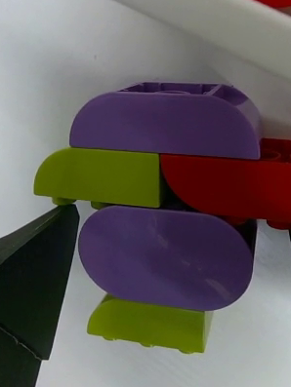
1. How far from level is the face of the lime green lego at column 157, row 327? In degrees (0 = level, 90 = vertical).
1°
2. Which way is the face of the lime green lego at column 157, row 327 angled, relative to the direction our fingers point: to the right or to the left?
left
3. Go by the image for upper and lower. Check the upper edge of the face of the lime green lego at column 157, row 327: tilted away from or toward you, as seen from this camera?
toward
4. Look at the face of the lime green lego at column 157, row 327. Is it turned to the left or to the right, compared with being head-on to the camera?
left
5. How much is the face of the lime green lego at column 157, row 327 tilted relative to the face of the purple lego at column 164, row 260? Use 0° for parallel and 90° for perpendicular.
1°
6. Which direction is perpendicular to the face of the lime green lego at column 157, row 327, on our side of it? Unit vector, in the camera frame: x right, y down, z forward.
[-0.33, 0.36, -0.87]
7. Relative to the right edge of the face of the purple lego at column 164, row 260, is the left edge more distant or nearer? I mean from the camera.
more distant
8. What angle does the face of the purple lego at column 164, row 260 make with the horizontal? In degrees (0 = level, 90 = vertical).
1°
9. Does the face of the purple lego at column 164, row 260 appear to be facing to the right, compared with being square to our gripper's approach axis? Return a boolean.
false
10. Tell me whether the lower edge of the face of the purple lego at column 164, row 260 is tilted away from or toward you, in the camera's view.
away
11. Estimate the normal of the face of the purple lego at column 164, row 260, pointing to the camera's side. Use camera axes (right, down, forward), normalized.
[-0.32, 0.35, -0.88]
